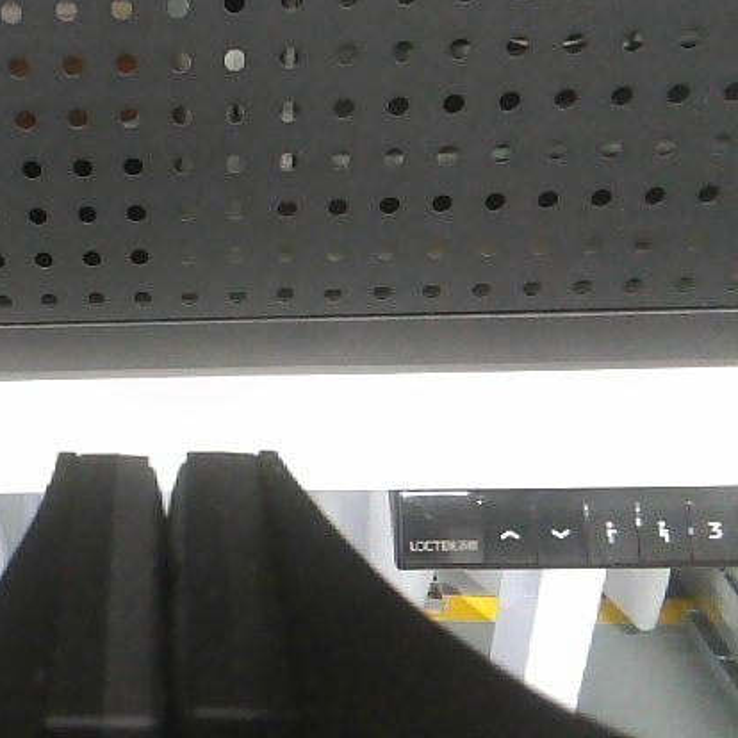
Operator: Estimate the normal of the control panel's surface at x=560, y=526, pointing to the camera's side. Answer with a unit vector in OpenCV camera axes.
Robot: (0.15, 0.09, -0.98)
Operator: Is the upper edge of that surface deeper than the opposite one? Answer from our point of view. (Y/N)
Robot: N
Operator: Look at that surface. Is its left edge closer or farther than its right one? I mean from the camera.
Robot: closer
